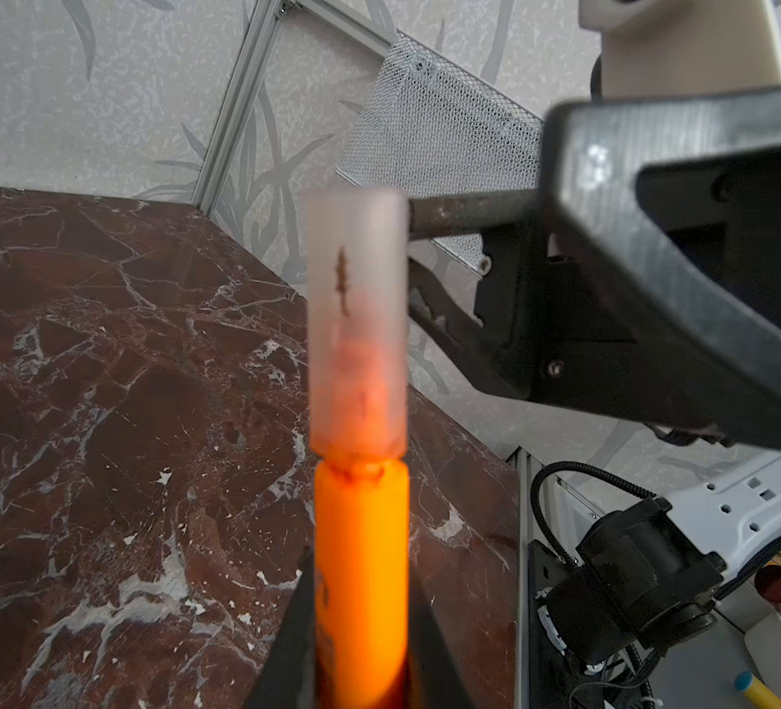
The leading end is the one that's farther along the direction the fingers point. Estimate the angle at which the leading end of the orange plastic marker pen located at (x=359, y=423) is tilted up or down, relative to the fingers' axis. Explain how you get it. Ends: upper (x=355, y=189); lower (x=364, y=708)
Axis, lower to upper (right, down, forward): (-0.01, -0.99, -0.14)
Fingers: (-0.07, -0.45, 0.89)
Result: 71° up
